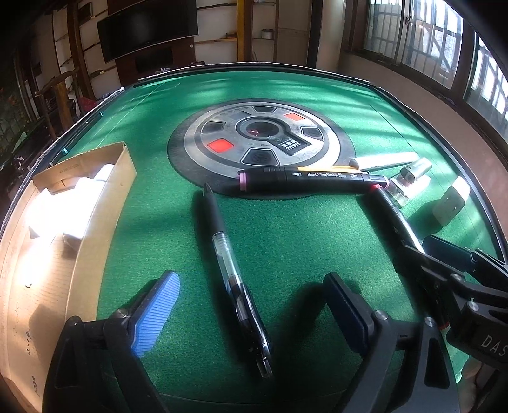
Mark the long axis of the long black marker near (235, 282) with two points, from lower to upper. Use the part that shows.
(271, 376) and (204, 184)
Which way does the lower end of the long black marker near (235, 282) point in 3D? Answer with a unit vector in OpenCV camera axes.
x=0.35, y=0.72, z=-0.60
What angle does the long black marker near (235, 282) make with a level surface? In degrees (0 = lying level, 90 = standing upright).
1 deg
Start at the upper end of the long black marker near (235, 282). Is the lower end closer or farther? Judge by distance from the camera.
closer
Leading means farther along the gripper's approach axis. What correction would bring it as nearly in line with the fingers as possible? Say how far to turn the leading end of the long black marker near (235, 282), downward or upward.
turn it 38 deg down
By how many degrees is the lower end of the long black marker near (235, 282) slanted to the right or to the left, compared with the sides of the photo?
19 deg right
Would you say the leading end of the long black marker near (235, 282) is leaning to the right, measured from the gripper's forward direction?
no
